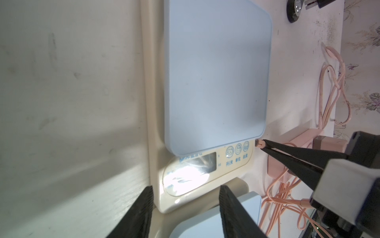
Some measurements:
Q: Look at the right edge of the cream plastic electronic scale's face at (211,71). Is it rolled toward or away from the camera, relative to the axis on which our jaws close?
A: away
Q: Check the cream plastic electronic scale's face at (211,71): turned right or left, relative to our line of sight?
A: right
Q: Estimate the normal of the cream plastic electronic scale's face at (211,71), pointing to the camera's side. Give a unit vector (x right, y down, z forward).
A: x=0.54, y=0.08, z=-0.84
